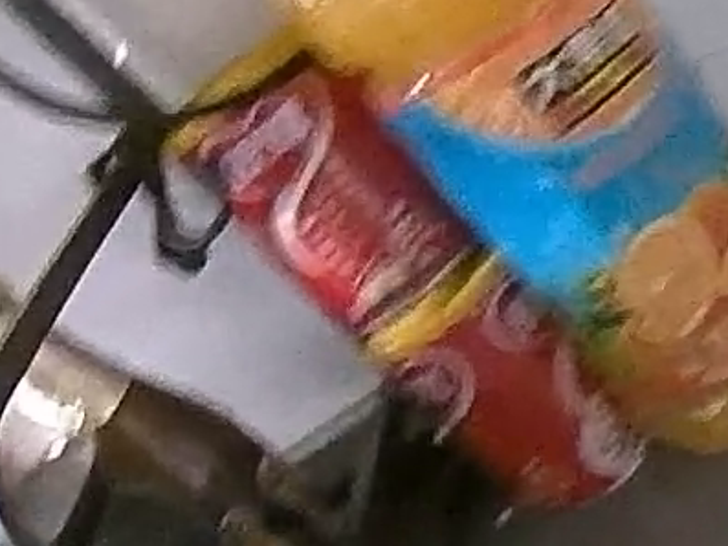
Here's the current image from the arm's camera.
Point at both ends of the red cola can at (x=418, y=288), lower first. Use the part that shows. (x=600, y=501) and (x=237, y=82)
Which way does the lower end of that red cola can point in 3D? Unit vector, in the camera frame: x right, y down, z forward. (0.65, 0.74, 0.18)
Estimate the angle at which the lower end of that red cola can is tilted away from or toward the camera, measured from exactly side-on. 13° away from the camera.
